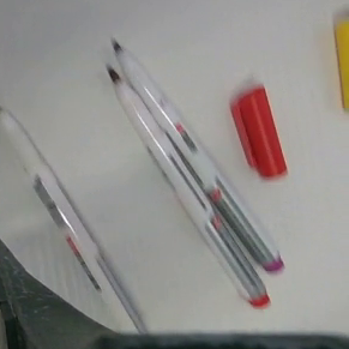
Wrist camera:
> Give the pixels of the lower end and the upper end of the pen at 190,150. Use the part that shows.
277,271 and 111,41
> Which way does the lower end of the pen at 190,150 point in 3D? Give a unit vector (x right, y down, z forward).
[0.52, 0.76, 0.39]
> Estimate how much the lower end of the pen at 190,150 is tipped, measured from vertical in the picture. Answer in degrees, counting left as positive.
-36
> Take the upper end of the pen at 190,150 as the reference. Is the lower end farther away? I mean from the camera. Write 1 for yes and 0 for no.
1
